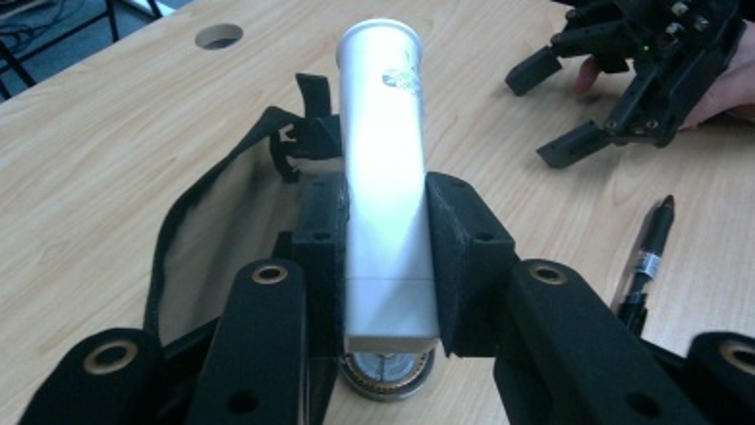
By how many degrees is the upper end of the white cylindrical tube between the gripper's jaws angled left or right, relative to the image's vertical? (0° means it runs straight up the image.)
left by 2°
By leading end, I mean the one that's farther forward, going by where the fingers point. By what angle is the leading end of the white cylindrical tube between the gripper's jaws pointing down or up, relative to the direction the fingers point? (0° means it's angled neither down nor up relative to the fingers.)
up by 44°
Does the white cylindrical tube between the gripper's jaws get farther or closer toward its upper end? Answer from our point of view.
farther
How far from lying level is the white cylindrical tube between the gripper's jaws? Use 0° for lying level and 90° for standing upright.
11°
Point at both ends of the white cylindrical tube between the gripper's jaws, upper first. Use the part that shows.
(379,19) and (388,352)
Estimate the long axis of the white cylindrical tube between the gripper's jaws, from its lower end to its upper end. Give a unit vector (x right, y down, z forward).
(-0.01, -0.91, 0.42)
